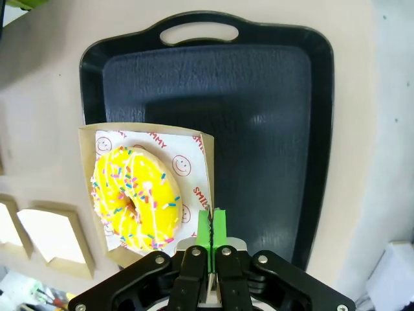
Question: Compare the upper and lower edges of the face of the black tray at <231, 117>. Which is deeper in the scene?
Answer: lower

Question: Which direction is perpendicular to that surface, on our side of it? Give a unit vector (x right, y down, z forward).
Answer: x=-0.09, y=0.30, z=-0.95

